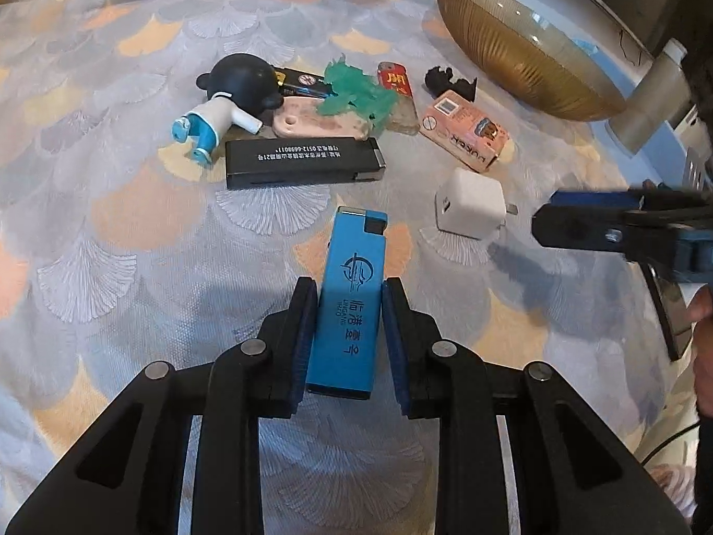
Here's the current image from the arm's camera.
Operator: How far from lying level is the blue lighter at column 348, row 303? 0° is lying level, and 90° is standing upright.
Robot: 2 degrees
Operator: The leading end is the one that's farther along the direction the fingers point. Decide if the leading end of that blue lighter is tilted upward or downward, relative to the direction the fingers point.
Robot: up
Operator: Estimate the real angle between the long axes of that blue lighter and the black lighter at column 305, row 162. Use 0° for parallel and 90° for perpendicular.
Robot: 64 degrees
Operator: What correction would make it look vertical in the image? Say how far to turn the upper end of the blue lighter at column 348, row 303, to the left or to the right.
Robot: turn it left by 9 degrees
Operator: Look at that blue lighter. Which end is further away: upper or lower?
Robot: upper
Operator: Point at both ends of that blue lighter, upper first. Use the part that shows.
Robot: column 362, row 209 and column 334, row 396
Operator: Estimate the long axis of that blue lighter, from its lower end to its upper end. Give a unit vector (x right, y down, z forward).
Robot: [0.13, -0.90, 0.41]
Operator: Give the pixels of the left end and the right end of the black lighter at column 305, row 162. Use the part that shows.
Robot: column 225, row 166 and column 385, row 159
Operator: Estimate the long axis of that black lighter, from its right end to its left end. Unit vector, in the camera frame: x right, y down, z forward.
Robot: [-0.89, 0.17, -0.42]
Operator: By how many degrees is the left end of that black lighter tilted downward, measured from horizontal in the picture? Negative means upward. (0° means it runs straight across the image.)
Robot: 2
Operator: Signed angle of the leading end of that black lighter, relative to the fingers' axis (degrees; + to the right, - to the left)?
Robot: 65
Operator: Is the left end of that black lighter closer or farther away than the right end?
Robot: closer
